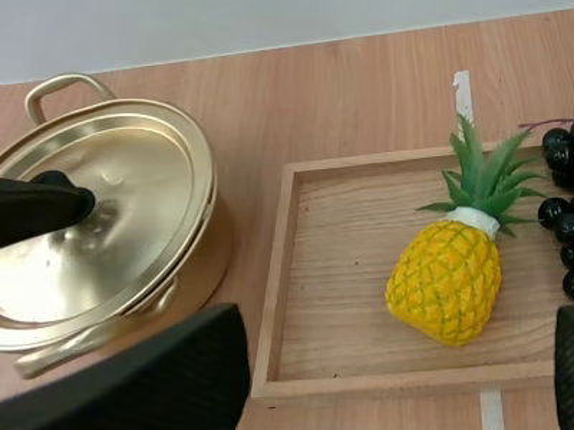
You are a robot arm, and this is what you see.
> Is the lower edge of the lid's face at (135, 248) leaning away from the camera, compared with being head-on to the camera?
nope
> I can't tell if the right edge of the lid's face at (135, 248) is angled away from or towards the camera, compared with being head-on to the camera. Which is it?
towards
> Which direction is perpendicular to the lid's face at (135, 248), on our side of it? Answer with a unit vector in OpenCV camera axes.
x=-0.38, y=-0.48, z=-0.79
